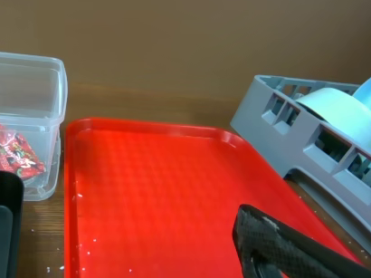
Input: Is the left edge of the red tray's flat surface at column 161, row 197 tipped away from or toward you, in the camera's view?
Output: toward
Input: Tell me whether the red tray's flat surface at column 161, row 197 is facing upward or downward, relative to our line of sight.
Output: up
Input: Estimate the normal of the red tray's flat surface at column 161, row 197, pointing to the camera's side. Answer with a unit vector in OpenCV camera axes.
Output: (0.29, -0.82, -0.49)
